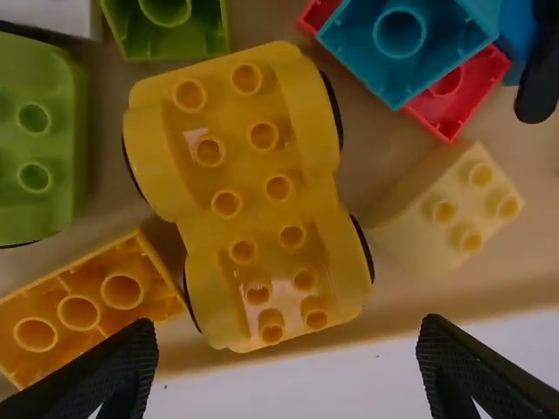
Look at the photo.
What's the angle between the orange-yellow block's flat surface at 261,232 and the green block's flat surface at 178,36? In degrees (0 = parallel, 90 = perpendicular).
12 degrees
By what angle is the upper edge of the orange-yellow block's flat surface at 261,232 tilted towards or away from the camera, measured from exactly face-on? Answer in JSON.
{"direction": "towards", "degrees": 16}
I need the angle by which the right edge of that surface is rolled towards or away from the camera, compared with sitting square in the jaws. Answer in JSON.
{"direction": "away", "degrees": 6}
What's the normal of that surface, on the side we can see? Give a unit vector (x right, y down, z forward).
(0.09, 0.21, -0.97)
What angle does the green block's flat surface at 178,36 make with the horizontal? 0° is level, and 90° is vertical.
8 degrees
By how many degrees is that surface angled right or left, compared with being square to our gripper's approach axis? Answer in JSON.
{"direction": "right", "degrees": 3}
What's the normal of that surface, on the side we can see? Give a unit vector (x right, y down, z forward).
(0.03, 0.40, -0.92)
